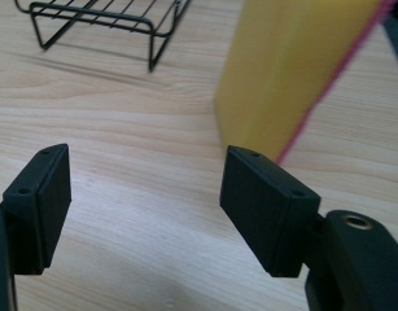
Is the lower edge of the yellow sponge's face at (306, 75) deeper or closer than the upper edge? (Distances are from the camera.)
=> deeper
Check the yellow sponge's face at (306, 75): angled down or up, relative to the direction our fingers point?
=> down
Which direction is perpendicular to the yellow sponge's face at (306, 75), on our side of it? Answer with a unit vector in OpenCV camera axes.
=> [0.05, 0.78, -0.62]
